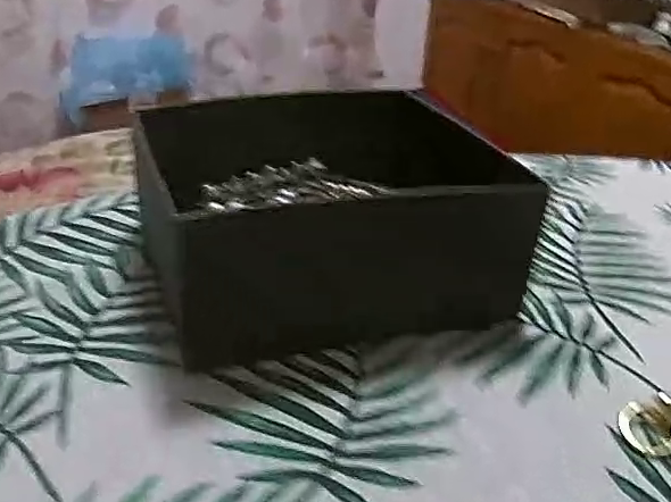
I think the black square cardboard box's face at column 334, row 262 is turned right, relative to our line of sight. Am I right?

Yes

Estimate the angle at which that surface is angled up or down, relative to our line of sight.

31 degrees down

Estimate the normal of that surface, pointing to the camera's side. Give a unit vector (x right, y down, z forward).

(0.34, 0.47, -0.82)

